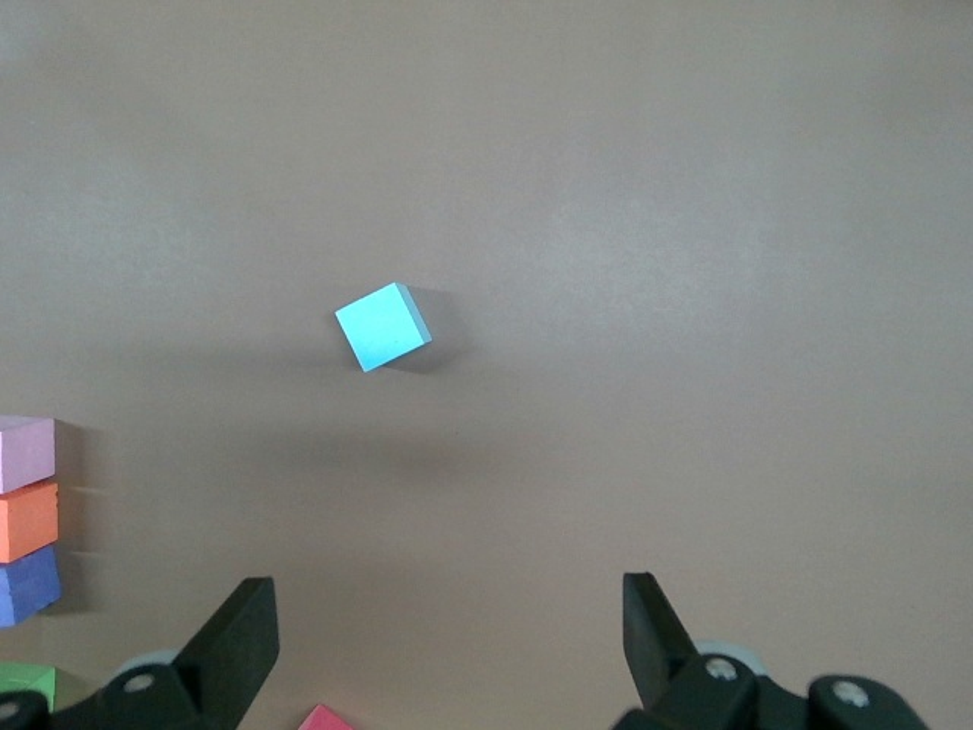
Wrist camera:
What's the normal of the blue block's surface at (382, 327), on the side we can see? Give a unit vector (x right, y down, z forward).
(-0.04, 0.09, -1.00)

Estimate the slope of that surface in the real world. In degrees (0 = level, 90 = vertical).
1 degree

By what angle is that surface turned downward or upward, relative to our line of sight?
2 degrees downward

